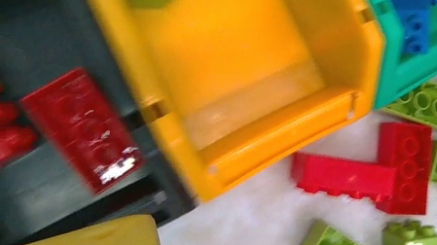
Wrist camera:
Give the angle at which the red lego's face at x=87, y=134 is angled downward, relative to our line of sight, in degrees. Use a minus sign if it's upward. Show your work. Normal (right, down, forward): x=0.01, y=0.07, z=-1.00
Result: 6
